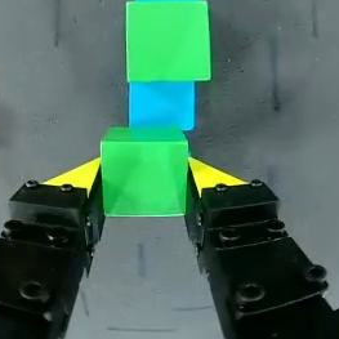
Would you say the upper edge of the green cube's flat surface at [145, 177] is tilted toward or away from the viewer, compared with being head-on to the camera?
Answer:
toward the viewer
